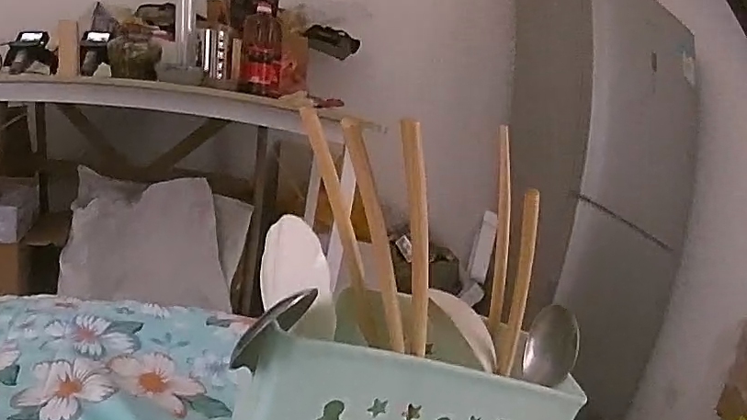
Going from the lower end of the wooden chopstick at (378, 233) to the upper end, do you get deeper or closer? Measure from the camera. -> closer
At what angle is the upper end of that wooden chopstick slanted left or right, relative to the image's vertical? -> 12° left
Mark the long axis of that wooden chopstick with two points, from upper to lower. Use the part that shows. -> (348, 117) and (397, 352)
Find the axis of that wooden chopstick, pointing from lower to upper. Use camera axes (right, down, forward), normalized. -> (-0.16, -0.89, -0.42)
